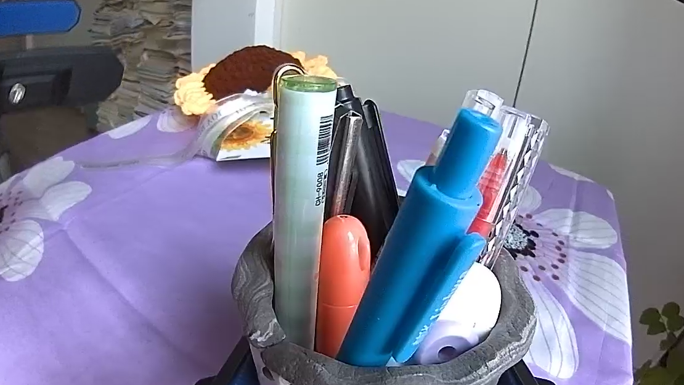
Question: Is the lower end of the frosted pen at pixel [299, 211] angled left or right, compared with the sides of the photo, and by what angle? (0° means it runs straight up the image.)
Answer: Left by 3°.

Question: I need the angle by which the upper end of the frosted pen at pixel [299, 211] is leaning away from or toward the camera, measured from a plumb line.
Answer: Away from the camera by 3°.

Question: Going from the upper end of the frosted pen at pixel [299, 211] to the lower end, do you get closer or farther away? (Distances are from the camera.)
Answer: Farther away.

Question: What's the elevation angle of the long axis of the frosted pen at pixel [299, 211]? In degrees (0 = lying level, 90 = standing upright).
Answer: 86°.

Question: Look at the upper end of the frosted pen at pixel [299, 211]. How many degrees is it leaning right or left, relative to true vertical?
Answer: Right by 3°.

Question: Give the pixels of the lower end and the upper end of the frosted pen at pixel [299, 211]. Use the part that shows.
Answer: [295, 348] and [310, 75]

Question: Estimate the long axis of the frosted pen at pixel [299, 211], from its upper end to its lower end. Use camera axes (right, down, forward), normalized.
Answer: x=-0.11, y=0.89, z=0.44

